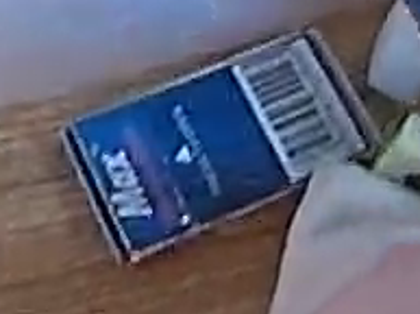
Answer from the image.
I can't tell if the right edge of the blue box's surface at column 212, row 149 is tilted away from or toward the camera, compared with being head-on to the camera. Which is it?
away
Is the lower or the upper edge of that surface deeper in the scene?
upper
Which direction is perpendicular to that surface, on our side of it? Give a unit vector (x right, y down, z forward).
(0.20, -0.37, -0.91)
